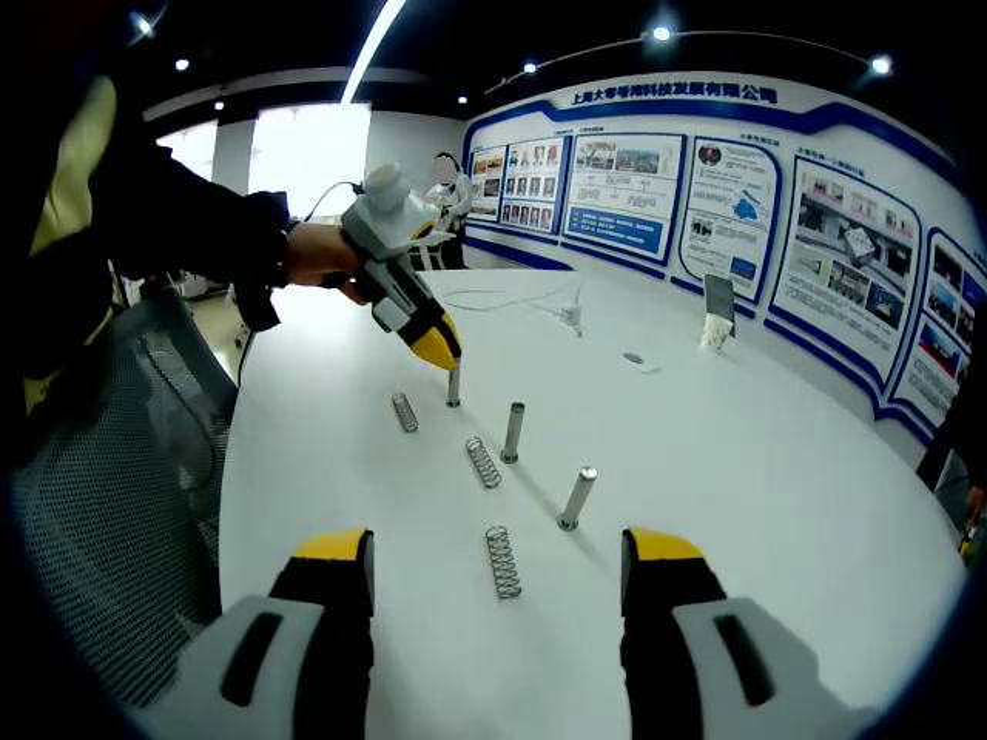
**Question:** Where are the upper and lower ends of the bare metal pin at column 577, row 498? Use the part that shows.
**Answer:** column 590, row 467 and column 564, row 530

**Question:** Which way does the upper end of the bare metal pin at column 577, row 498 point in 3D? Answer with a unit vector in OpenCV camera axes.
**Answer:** [0.10, -0.88, -0.46]

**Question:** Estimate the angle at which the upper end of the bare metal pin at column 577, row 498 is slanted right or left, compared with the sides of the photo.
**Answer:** Right by 23 degrees

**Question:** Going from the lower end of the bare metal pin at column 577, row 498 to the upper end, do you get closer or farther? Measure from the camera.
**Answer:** Closer

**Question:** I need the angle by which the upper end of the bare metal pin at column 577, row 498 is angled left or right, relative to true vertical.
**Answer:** 0 degrees

